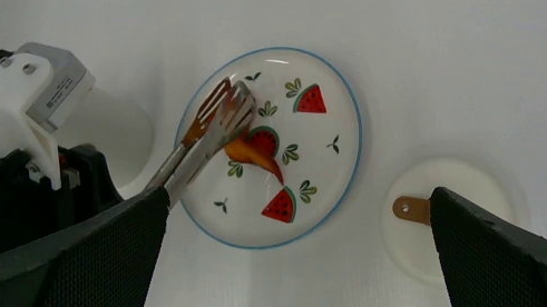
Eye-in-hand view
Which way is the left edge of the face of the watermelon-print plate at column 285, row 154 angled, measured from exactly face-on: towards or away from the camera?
away

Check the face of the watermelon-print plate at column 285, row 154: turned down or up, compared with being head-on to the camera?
up

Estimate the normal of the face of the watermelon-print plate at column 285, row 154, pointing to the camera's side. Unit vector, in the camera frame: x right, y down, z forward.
[-0.42, -0.24, -0.87]

